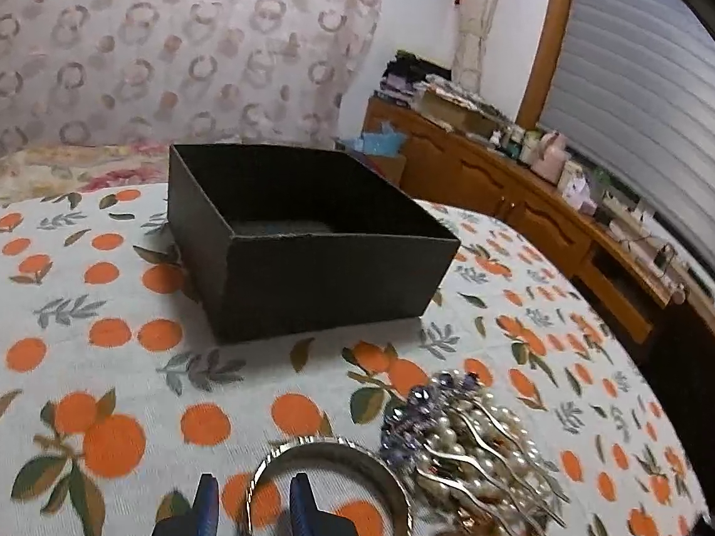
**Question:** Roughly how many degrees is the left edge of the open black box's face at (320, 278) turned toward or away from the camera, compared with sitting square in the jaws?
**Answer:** 20 deg toward.

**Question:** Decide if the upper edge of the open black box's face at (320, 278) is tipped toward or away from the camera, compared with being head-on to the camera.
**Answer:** Toward.

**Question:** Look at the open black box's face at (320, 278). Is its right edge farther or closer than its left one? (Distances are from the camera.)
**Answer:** Farther.

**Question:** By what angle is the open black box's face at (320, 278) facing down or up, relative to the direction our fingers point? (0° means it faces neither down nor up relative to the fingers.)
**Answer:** 40 deg down.

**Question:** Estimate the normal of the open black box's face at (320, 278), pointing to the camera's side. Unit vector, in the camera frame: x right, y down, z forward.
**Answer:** (0.49, 0.59, -0.64)

